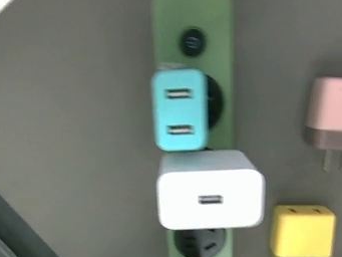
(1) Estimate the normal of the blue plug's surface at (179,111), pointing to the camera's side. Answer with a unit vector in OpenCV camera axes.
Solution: [-0.01, 0.10, -1.00]
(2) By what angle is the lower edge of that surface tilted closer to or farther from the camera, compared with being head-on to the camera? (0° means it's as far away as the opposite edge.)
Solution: 3° farther
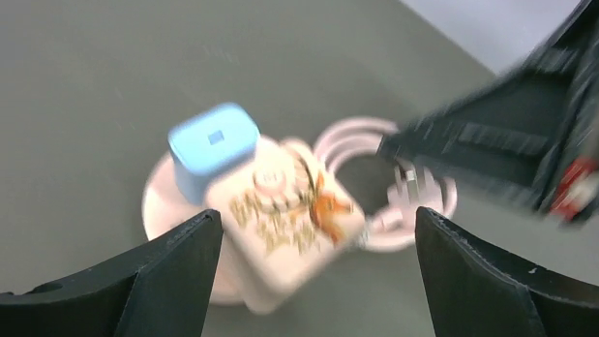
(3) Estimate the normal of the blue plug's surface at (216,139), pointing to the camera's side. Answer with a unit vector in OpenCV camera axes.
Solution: [0.24, -0.46, -0.86]
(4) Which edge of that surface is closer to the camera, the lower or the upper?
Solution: lower
